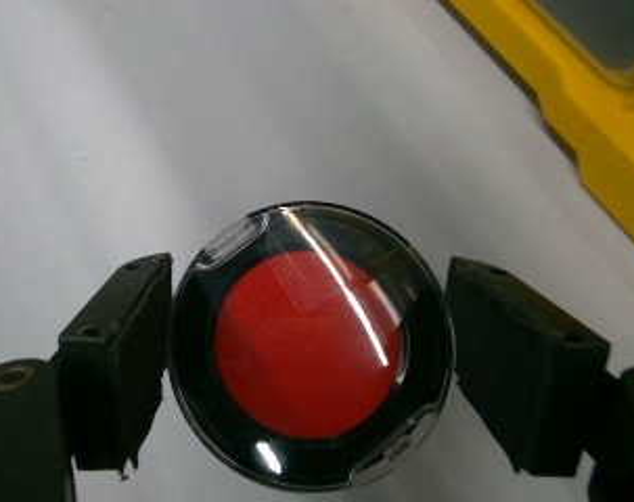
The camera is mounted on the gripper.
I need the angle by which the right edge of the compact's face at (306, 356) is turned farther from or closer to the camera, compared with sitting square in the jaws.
closer to the camera by 1°
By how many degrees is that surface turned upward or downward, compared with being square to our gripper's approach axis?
upward by 28°
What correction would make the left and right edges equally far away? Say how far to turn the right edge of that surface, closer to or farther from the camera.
turn it closer to the camera by 5°
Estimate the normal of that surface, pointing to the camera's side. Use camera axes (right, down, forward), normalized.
x=0.11, y=-0.19, z=-0.98
